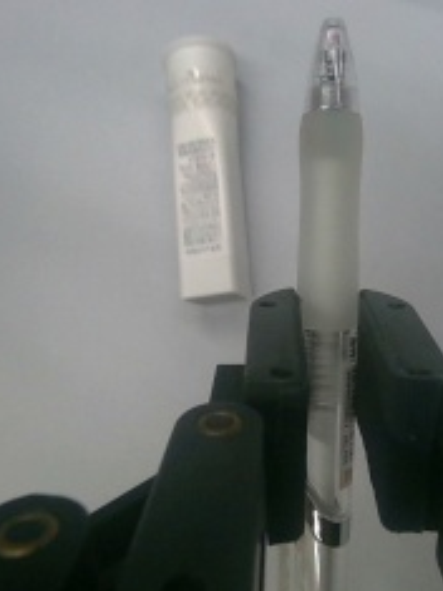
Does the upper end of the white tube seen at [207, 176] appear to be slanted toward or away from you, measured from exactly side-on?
Away
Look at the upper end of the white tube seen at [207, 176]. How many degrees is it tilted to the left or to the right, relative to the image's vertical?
Left by 4 deg
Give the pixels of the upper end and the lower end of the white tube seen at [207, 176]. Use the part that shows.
[198, 38] and [215, 302]
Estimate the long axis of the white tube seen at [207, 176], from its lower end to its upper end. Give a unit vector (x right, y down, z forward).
[-0.07, -0.98, 0.18]
